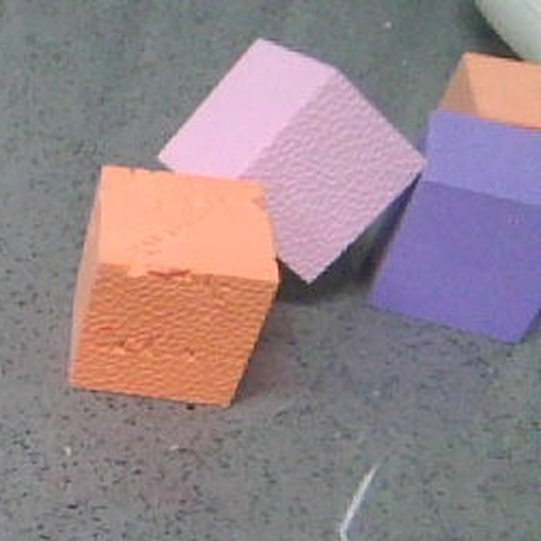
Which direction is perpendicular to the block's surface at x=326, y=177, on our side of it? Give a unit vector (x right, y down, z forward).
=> (0.42, 0.41, -0.81)
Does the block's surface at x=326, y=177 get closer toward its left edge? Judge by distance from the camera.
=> yes
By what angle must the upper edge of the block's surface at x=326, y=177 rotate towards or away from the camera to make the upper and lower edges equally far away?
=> turn it 22 degrees away from the camera
